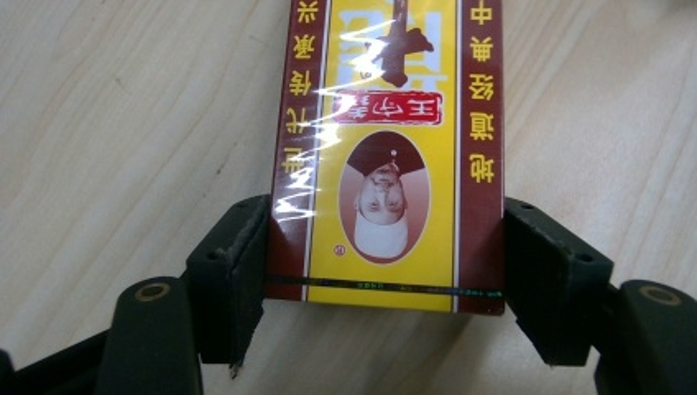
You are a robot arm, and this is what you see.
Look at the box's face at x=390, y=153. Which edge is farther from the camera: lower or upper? upper
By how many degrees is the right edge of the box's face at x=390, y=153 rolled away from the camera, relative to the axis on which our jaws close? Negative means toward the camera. -7
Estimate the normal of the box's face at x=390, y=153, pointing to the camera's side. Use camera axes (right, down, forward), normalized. (-0.12, -0.15, -0.98)
